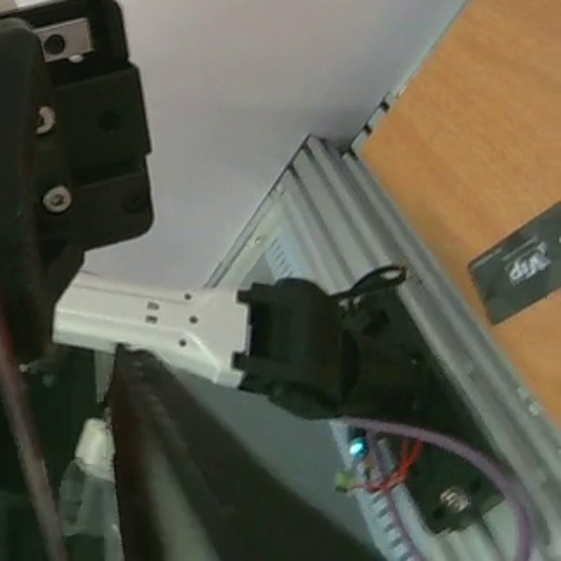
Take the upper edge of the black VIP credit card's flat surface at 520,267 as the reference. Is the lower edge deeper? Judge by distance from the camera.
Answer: No.
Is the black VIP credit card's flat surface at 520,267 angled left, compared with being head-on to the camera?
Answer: Yes.
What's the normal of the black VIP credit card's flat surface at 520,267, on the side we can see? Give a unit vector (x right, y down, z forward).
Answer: (-0.82, -0.25, -0.51)
